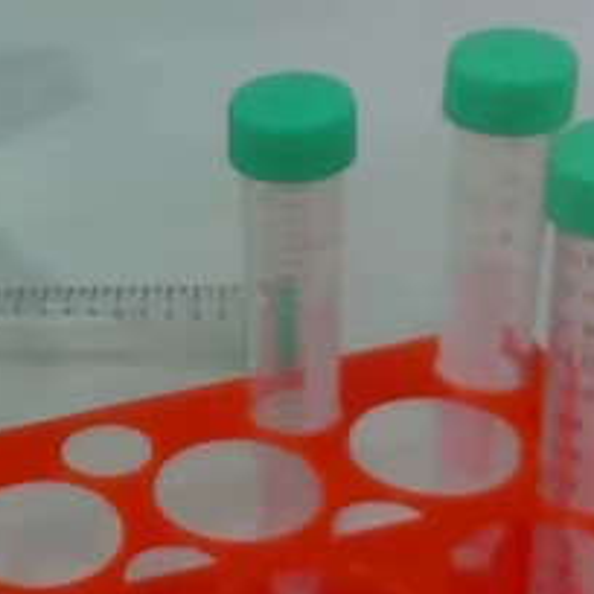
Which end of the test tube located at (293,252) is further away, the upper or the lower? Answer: the lower end
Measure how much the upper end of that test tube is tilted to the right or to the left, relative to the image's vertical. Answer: 1° to the left
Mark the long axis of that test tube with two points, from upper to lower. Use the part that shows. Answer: (292,73) and (295,431)
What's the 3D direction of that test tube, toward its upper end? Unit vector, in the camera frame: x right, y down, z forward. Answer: x=0.00, y=-0.78, z=-0.63
